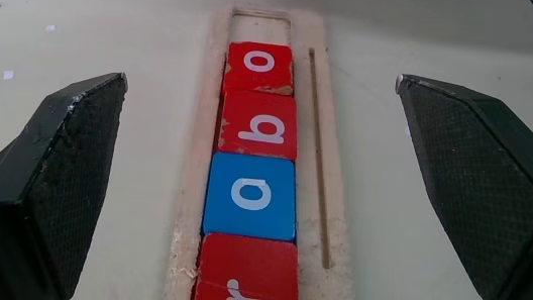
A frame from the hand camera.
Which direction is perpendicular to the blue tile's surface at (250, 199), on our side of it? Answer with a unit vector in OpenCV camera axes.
[0.11, -0.53, -0.84]

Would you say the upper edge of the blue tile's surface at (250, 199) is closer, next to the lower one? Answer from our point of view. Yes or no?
No

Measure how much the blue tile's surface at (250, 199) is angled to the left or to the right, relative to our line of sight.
5° right

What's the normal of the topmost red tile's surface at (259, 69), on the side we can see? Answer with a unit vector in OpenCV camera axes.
[0.12, -0.51, -0.85]

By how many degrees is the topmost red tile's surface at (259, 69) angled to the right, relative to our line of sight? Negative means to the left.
8

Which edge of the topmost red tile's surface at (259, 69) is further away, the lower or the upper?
Upper

